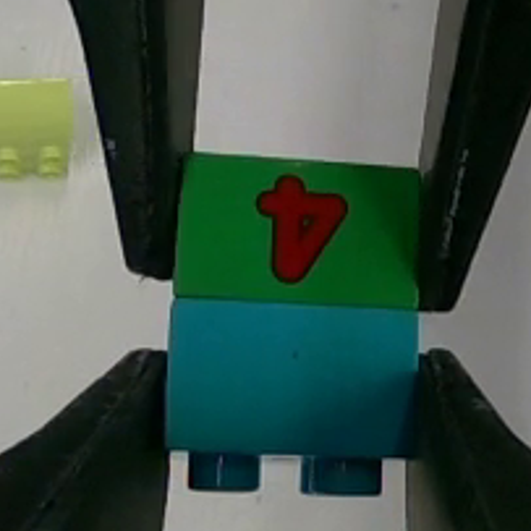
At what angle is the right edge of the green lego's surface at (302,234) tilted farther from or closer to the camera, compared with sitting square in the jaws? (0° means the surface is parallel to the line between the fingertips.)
Farther from the camera by 7 deg
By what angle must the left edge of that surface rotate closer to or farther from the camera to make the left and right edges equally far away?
Turn it farther from the camera by 7 deg
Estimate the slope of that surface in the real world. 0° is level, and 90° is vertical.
8 deg
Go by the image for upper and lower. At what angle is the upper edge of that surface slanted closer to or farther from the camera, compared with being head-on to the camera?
Farther from the camera by 15 deg
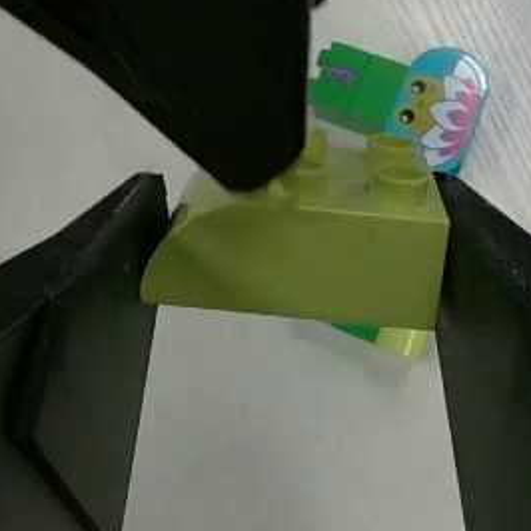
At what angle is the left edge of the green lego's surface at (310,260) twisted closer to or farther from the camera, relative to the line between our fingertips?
Farther from the camera by 1 deg
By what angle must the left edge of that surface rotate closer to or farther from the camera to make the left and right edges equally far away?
Turn it closer to the camera by 1 deg
